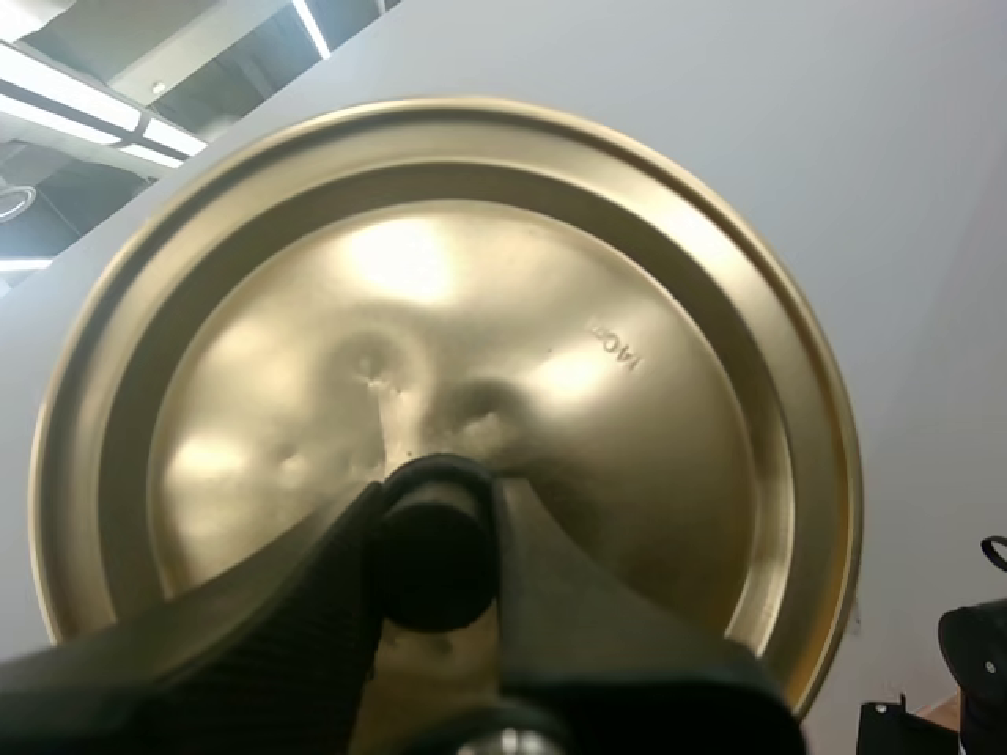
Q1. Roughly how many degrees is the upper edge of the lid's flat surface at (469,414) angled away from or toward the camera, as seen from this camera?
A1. 7° toward

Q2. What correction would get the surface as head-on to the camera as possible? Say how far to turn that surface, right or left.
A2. turn it 5° right

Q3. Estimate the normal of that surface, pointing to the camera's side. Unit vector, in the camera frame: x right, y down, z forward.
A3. x=-0.02, y=0.05, z=-1.00

